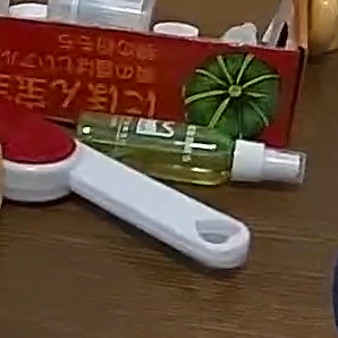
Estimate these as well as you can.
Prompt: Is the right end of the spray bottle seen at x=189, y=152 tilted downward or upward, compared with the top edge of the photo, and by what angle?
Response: 11 degrees down

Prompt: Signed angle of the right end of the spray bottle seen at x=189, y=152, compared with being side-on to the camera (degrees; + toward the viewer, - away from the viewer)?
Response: -1

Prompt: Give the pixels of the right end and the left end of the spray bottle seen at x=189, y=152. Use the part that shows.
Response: x=303, y=174 and x=75, y=128

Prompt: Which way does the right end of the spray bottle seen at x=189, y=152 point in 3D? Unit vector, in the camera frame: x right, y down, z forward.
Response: (0.98, 0.20, 0.00)

